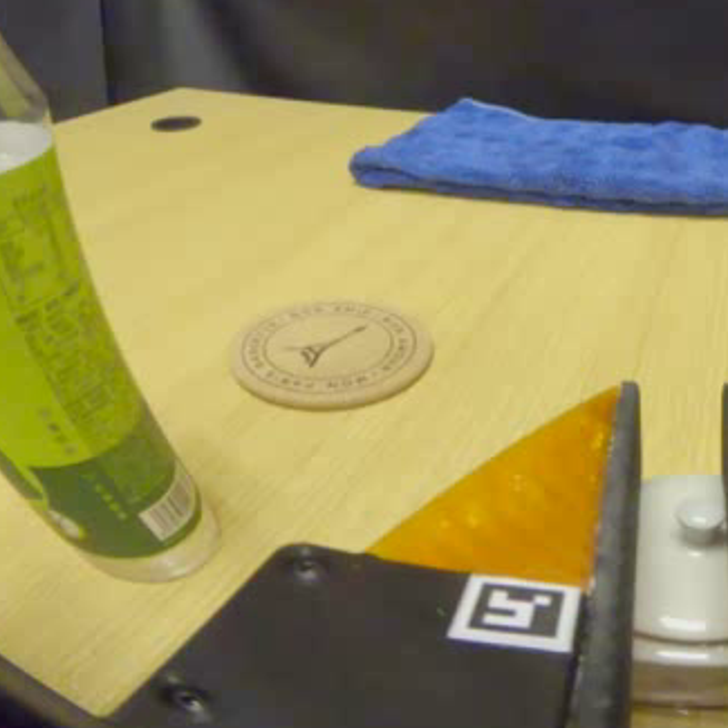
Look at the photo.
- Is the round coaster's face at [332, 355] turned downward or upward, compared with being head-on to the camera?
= up
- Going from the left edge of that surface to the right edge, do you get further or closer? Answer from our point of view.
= closer
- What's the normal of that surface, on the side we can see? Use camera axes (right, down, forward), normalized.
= [-0.14, -0.80, -0.58]
